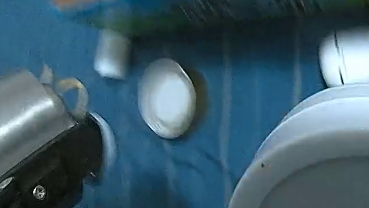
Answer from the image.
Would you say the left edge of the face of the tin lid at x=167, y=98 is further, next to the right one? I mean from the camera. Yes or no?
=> yes
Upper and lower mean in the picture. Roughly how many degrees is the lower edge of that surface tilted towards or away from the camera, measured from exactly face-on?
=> towards by 4 deg
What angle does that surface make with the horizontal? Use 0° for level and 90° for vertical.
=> 5 deg
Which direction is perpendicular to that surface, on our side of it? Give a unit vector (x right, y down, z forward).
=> (-0.56, -0.04, -0.83)
